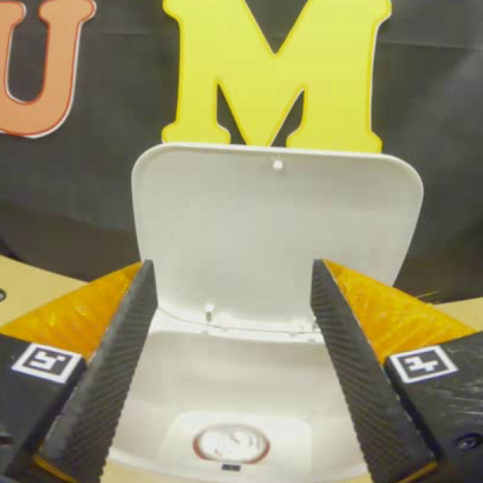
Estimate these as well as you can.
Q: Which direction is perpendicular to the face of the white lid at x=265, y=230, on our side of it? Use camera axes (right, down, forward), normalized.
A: [-0.14, 0.61, -0.78]
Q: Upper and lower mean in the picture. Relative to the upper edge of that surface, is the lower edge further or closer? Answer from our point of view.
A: Further.
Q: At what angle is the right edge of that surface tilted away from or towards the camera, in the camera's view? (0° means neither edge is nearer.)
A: 6° towards.
